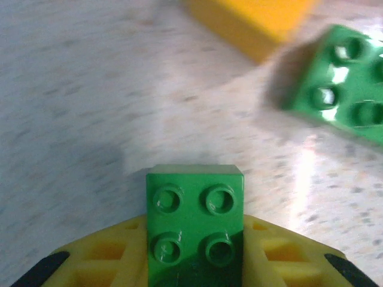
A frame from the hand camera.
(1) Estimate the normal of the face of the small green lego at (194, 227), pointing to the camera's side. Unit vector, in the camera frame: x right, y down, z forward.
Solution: [0.02, -0.02, -1.00]
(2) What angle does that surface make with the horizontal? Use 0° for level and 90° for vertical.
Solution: 9°
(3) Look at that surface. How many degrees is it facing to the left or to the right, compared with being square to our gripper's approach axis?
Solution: 2° right
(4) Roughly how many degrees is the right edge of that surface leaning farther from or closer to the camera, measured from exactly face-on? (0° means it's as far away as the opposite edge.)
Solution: 2° farther
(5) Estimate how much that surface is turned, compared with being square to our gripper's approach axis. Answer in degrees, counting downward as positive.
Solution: -28
